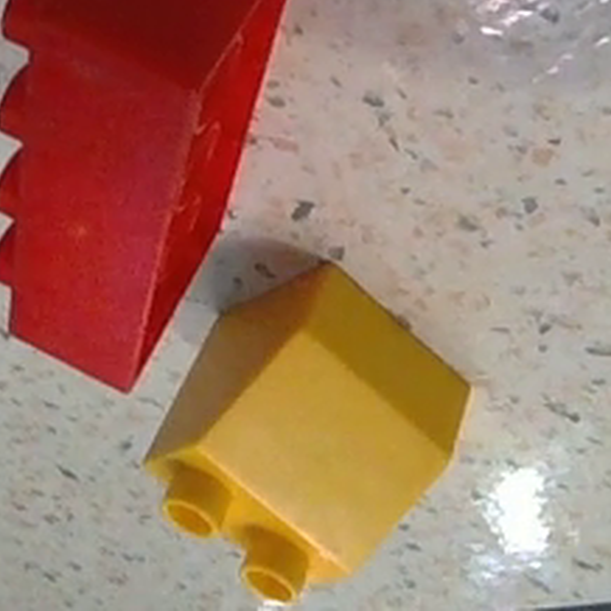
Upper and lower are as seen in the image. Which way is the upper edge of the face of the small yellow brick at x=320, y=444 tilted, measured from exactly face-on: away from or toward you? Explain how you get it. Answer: Normal (right, down, forward): (0.18, 0.33, -0.93)
Result: Toward me
